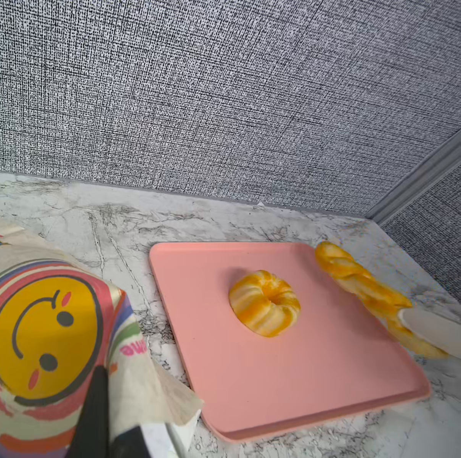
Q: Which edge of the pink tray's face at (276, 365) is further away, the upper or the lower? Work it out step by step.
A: Normal (right, down, forward): (0.48, -0.68, -0.55)
Result: the upper edge
